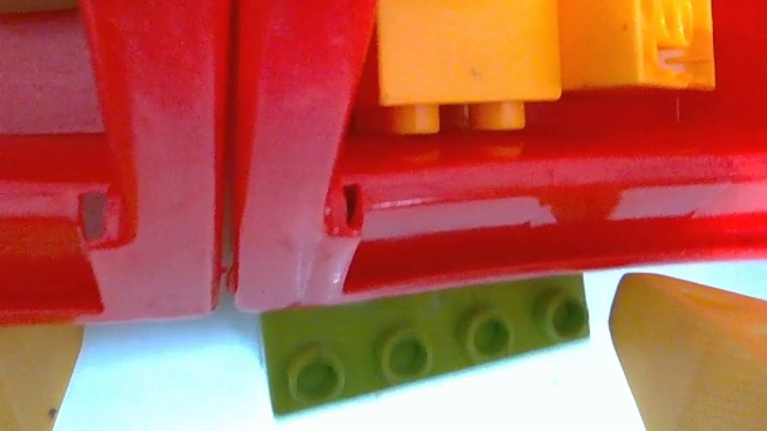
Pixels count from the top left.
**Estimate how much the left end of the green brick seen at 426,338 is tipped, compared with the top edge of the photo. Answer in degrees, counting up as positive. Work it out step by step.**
Ends: left 267,369; right 590,303
Result: -12

